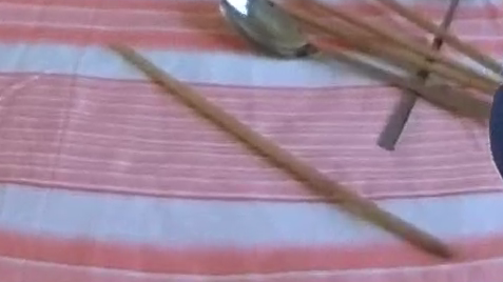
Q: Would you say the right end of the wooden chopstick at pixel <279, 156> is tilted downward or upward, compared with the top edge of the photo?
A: Down
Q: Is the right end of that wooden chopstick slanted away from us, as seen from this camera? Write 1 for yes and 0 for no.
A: 0
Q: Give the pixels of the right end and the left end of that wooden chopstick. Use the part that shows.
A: <451, 258> and <113, 44>
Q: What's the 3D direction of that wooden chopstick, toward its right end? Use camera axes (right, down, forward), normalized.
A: (0.78, 0.53, -0.33)
